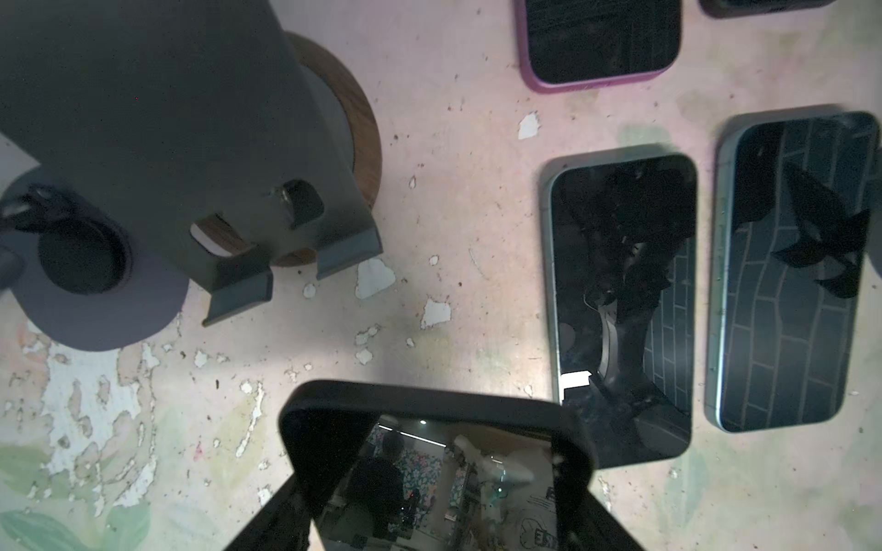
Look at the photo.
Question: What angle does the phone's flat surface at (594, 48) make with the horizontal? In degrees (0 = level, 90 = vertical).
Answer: 3°

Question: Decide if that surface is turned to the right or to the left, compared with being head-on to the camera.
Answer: Right

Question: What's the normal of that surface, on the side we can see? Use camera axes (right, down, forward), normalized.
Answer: (0.12, 0.10, -0.99)

